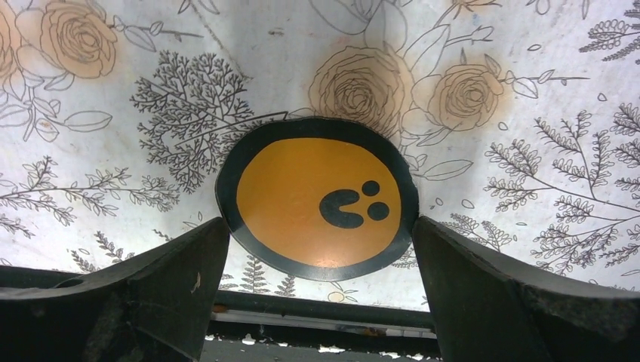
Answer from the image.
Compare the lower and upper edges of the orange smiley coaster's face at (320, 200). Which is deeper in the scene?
lower

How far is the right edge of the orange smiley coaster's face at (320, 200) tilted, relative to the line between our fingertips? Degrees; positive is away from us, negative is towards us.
0

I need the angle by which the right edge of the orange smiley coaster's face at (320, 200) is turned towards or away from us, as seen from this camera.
1 degree towards

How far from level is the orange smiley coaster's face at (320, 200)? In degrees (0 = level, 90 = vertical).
1 degree

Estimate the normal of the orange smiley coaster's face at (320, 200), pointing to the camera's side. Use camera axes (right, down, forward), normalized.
[-0.02, 0.42, -0.91]

